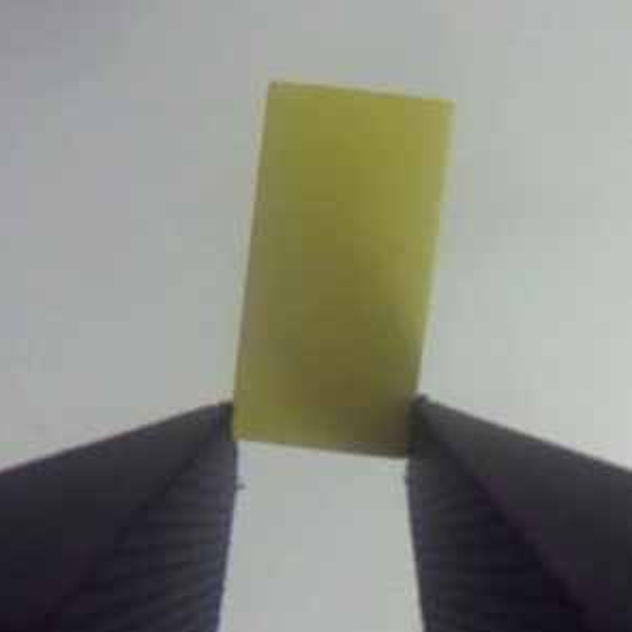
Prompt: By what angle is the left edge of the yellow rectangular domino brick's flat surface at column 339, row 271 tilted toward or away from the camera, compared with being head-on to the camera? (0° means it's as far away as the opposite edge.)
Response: 0°

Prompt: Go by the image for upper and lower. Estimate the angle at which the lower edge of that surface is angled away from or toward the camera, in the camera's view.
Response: away by 6°

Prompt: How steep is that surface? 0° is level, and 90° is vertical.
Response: 5°

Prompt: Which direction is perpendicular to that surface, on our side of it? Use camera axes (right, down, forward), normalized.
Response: (-0.03, 0.15, -0.99)

